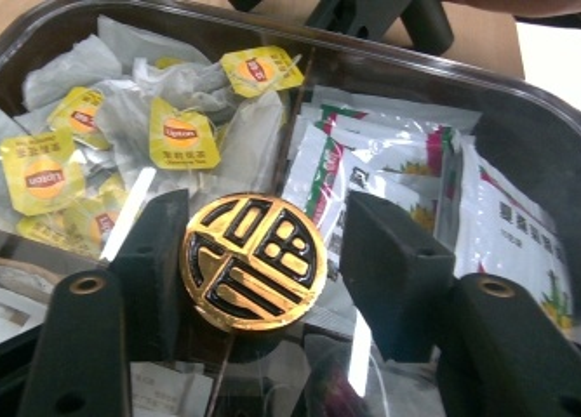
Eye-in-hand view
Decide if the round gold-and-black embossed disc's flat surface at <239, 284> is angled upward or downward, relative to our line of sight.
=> Upward.
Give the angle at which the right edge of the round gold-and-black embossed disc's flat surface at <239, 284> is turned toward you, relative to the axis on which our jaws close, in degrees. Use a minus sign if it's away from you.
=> 2
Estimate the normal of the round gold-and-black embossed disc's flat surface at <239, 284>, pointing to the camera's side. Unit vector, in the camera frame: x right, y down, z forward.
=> [0.10, -0.48, -0.87]
